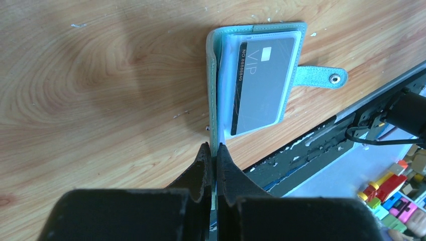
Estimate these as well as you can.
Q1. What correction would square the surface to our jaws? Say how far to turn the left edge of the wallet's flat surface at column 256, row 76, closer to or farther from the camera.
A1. Turn it farther from the camera by 26°

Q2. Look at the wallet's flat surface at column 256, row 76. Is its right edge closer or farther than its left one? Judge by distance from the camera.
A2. Farther

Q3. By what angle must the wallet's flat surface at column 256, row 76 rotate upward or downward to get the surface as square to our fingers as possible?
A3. Turn it down by 16°

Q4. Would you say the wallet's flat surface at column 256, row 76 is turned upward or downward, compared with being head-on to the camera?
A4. Down

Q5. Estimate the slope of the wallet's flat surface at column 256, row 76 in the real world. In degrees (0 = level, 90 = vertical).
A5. 4°

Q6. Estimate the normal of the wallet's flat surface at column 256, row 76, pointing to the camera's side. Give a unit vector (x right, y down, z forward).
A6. x=0.42, y=0.52, z=-0.74

